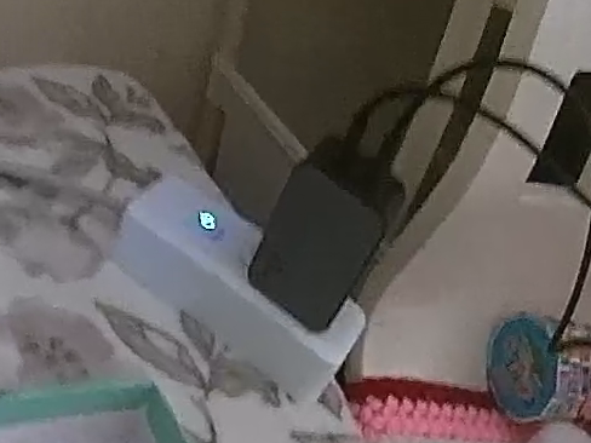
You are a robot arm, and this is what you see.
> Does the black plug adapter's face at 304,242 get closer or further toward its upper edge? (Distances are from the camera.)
Closer.
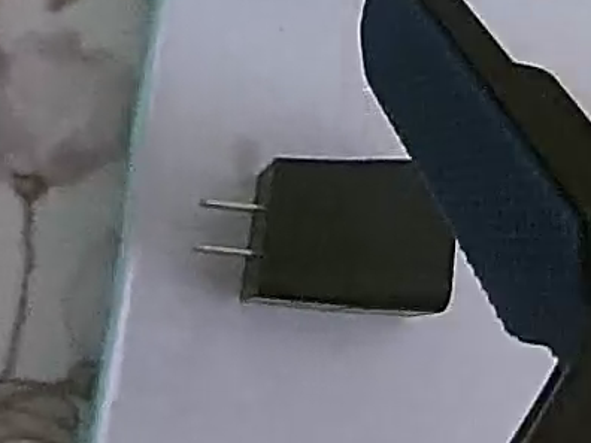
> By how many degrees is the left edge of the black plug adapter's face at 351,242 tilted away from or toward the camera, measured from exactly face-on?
14° toward the camera.
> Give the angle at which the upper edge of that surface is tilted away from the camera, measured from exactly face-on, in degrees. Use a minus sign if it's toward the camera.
6
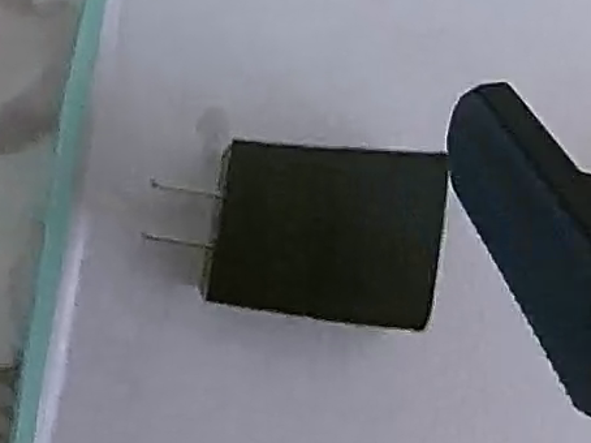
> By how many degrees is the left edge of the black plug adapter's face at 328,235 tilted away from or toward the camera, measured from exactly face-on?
9° toward the camera.
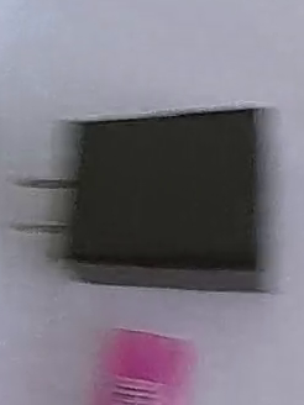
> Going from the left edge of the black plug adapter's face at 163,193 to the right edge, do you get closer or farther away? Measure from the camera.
Closer.
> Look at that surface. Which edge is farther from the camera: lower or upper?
The upper edge.
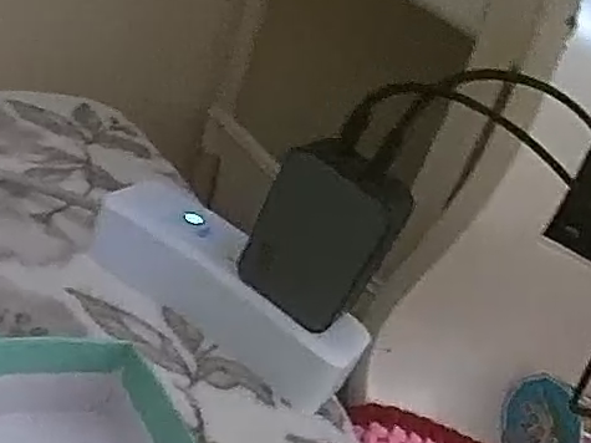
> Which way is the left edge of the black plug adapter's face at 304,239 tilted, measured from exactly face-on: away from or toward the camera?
Away from the camera.
